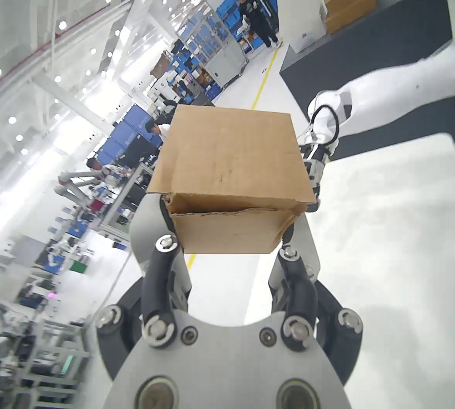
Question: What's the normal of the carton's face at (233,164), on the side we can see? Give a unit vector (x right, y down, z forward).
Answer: (0.05, -0.53, -0.85)

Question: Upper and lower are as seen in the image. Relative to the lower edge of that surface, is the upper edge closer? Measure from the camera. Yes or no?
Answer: no

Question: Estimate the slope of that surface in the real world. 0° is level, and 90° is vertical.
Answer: 46°

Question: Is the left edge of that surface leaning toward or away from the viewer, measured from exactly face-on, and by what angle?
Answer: 6° toward

